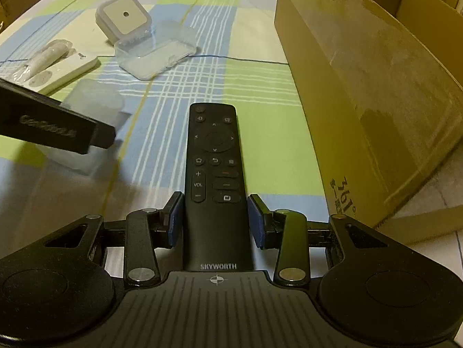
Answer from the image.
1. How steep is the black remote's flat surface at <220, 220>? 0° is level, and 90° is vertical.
4°
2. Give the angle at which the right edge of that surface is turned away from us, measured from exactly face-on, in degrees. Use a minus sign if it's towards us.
4
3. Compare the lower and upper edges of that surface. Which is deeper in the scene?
the upper edge
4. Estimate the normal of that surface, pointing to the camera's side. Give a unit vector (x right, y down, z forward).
(0.09, -0.59, -0.80)
